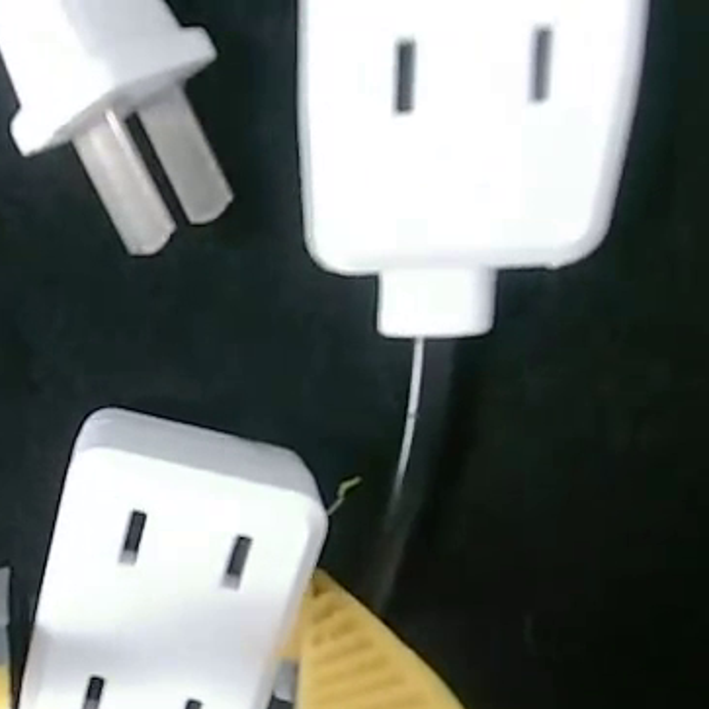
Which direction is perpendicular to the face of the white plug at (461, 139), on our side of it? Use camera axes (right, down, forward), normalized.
[0.06, 0.22, -0.97]
